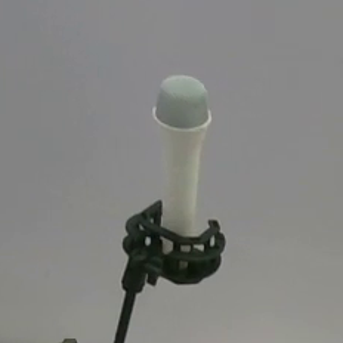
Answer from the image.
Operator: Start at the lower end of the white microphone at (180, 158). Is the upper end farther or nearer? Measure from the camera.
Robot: Nearer.
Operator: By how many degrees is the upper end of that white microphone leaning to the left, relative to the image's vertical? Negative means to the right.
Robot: 0
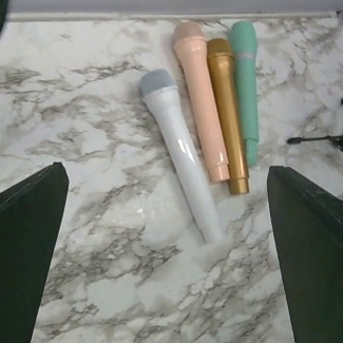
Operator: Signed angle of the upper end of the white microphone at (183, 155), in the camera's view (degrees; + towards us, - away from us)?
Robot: -2
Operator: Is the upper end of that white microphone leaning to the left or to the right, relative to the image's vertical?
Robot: To the left.
